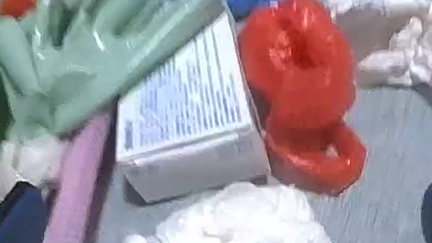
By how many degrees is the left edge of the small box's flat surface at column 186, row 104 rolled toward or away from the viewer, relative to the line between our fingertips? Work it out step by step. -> Normal (right, down, forward): x=-0.25, y=-0.64, z=-0.73
Line between the fingertips: x=1.00, y=0.01, z=-0.03
Result: away by 13°
